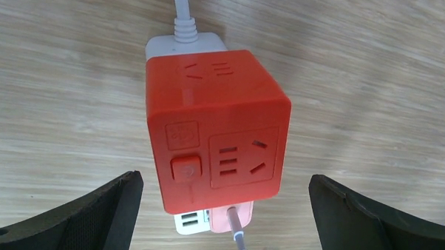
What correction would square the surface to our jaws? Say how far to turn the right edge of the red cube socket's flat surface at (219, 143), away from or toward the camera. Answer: Turn it 13 degrees toward the camera
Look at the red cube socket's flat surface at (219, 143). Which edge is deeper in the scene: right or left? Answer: The right edge
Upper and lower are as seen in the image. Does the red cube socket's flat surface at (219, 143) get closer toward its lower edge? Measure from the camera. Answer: No
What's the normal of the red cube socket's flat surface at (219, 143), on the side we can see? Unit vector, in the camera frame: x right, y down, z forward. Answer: (0.21, 0.52, -0.82)
